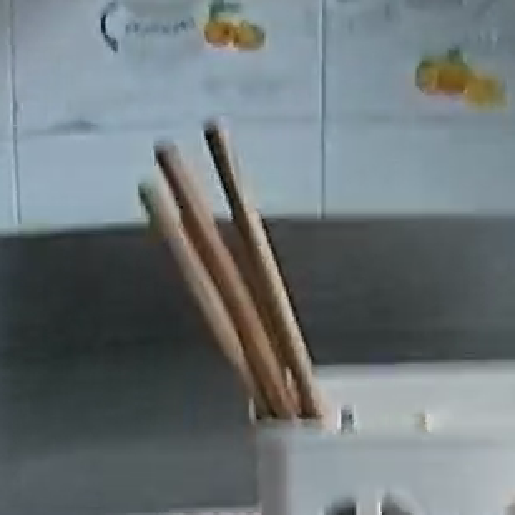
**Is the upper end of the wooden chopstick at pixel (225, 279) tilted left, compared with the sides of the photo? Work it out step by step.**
Ends: upper (163, 141); lower (287, 417)
Result: yes

